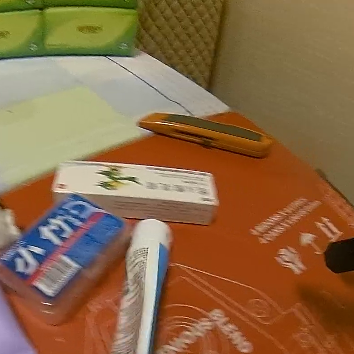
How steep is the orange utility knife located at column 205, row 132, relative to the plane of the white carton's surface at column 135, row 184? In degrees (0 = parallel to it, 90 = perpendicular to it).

1 deg

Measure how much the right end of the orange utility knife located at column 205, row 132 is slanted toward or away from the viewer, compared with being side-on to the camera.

Away by 6 deg

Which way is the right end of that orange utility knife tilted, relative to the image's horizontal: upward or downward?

Down

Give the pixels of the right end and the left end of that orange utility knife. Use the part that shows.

column 271, row 150 and column 138, row 120

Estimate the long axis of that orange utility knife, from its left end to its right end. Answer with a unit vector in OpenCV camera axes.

(0.98, 0.19, 0.05)

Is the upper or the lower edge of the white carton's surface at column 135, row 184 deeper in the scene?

Upper

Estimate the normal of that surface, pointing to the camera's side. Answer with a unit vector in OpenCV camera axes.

(0.19, -0.74, -0.65)

